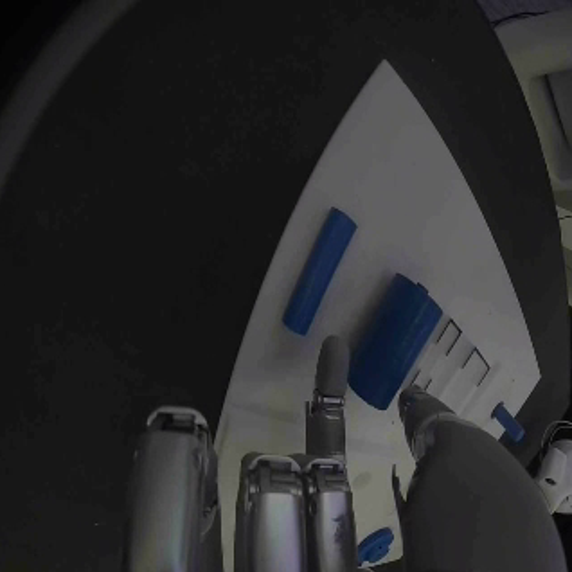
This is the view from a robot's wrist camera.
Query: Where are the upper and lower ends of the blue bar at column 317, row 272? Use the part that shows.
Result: column 345, row 215 and column 292, row 330
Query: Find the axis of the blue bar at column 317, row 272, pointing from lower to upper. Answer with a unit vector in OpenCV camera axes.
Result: [0.45, -0.88, -0.13]
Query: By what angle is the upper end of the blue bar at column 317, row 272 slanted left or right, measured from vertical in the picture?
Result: 25° right
